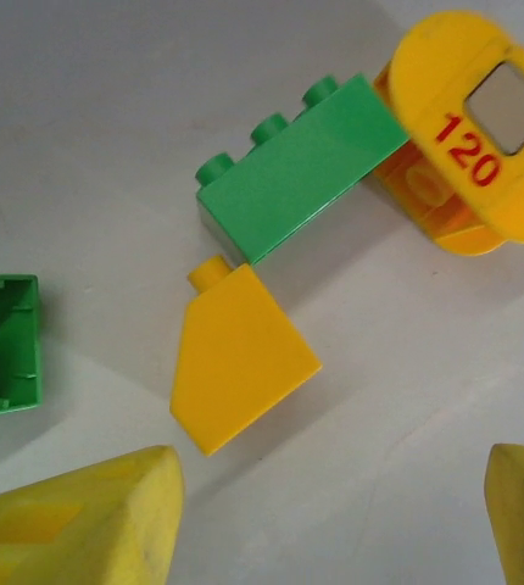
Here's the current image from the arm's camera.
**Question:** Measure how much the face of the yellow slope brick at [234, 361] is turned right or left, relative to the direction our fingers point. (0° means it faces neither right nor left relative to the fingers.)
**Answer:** Right by 13°.

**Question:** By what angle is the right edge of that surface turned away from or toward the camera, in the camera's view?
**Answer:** 0°.

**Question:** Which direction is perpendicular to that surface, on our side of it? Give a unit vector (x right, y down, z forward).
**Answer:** (0.05, -0.05, -1.00)

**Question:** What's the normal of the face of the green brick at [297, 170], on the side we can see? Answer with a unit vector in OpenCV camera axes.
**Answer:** (0.08, -0.04, -1.00)

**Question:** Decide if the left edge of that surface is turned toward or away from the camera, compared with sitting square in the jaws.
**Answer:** Toward.

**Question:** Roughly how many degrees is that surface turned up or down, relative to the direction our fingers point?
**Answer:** Up by 28°.

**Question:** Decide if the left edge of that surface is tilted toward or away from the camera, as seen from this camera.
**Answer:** Toward.

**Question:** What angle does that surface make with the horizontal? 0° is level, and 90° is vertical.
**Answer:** 1°.

